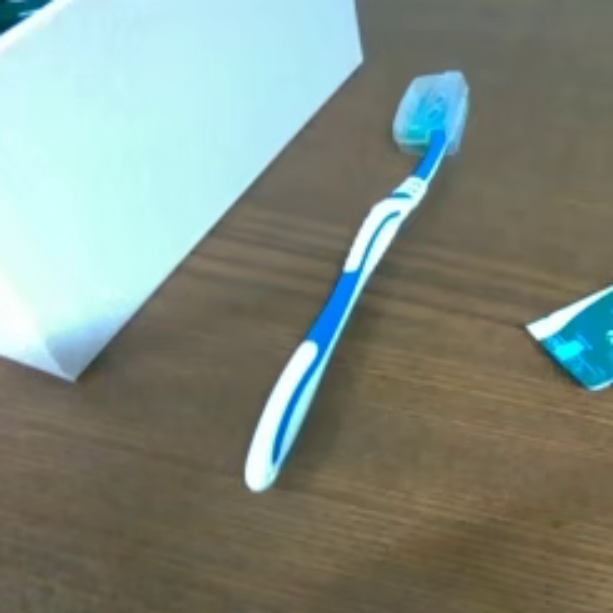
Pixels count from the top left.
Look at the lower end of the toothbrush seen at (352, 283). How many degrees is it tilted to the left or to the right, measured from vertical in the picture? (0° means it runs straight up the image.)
28° left
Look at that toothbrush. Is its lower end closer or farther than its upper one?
Closer
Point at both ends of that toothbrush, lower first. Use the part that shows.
(245, 487) and (462, 76)
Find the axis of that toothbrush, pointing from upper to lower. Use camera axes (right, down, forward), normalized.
[-0.39, 0.70, -0.60]
